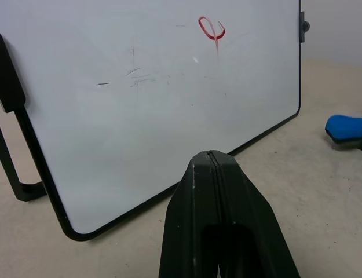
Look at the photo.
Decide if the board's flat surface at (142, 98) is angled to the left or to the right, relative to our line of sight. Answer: right
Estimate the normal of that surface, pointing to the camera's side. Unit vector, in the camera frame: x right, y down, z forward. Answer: [0.61, 0.16, -0.78]
